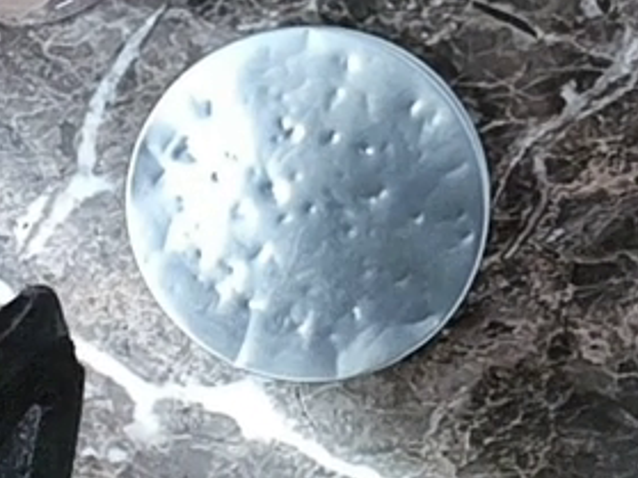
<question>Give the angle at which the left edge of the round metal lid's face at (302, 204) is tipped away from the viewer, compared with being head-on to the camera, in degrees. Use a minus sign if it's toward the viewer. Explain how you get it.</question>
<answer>Normal (right, down, forward): (-0.08, 0.13, -0.99)
Result: 6</answer>
